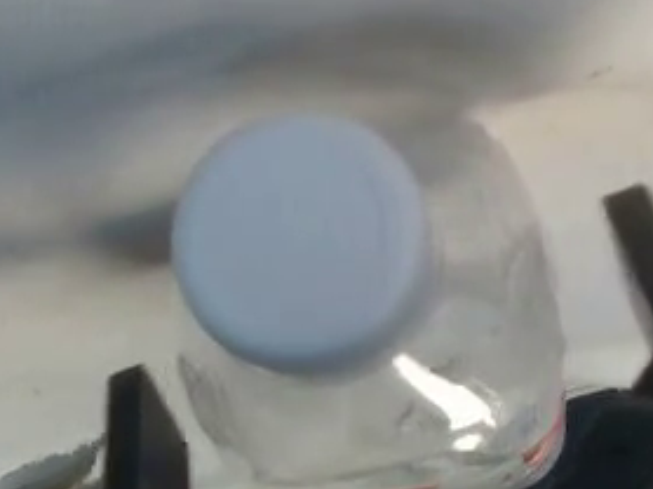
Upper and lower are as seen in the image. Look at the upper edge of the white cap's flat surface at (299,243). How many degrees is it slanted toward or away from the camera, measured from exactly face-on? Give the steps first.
Normal (right, down, forward): (-0.14, -0.07, -0.99)
Result: away from the camera by 4 degrees

